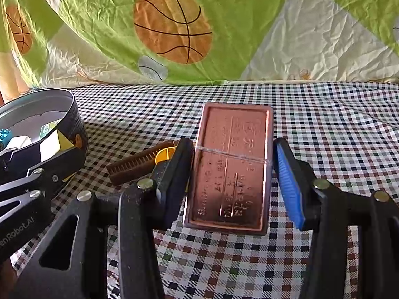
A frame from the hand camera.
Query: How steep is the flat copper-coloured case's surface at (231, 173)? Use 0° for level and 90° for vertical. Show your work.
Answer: Normal (right, down, forward): x=-0.17, y=-0.34, z=-0.92
Up: x=-0.12, y=-0.75, z=-0.65
Result: 29°
